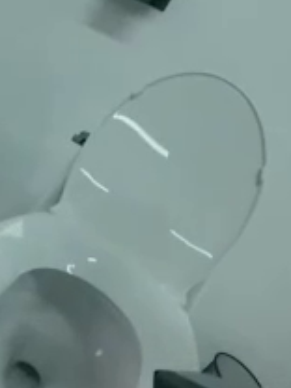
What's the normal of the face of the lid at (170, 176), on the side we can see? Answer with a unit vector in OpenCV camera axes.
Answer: (0.08, -0.11, -0.99)
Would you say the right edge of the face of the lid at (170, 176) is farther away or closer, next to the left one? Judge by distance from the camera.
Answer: Farther away.
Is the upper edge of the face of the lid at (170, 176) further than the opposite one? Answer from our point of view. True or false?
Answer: True.
